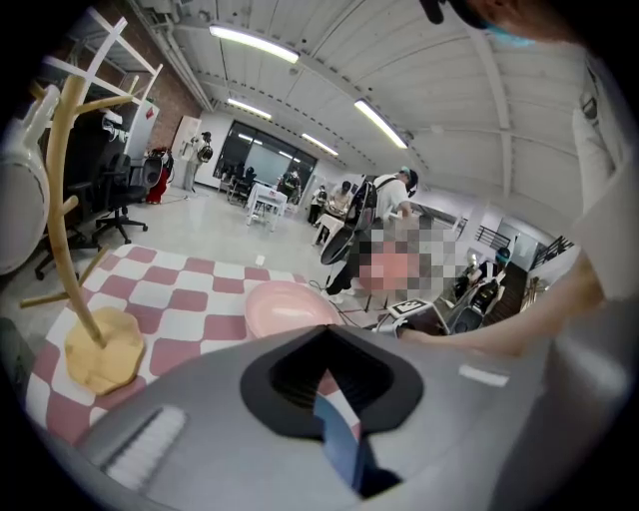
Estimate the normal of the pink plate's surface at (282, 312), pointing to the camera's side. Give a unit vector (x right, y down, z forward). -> [0.41, -0.85, -0.33]
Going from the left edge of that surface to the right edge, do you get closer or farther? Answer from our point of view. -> farther
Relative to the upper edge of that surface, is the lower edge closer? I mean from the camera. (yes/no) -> yes
